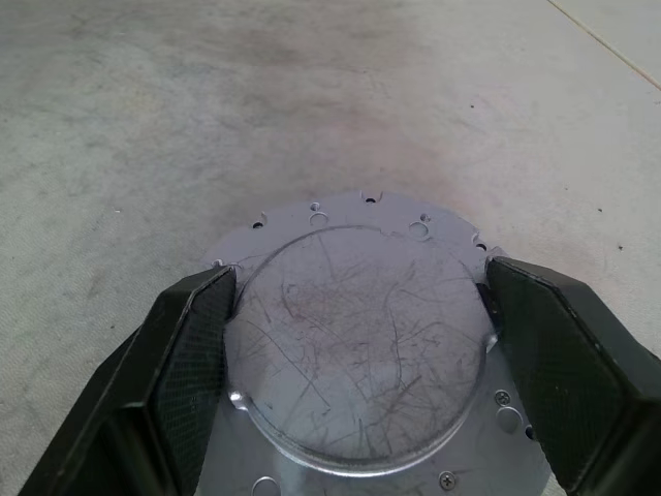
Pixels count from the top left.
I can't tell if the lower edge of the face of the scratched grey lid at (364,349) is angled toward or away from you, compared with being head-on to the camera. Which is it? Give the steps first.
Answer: Normal (right, down, forward): [-0.01, -0.60, -0.80]
Result: Toward
